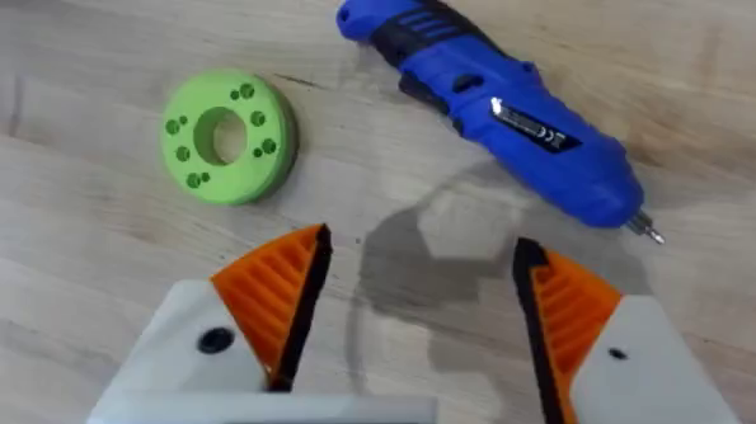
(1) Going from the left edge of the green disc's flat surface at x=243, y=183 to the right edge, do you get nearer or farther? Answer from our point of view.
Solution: Nearer.
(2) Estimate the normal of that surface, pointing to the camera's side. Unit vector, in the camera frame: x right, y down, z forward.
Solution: x=-0.23, y=0.03, z=-0.97
